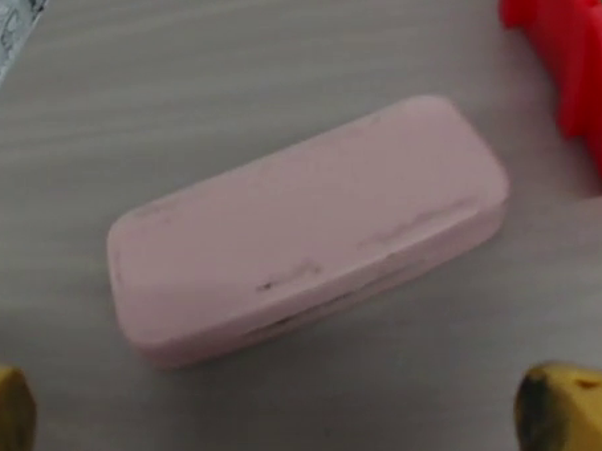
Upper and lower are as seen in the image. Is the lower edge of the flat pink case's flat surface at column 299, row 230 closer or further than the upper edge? Closer.
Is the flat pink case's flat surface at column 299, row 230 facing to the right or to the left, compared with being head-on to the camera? To the left.
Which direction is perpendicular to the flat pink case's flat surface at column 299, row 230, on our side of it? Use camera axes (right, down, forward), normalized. x=-0.17, y=-0.54, z=-0.83
